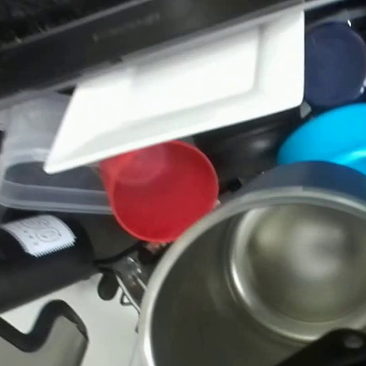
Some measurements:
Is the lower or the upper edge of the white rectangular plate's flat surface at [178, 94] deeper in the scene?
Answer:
upper
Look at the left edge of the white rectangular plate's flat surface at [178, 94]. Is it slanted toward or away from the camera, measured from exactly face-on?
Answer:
away
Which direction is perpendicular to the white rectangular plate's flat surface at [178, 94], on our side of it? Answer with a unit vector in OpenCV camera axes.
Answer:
(-0.53, -0.59, -0.61)
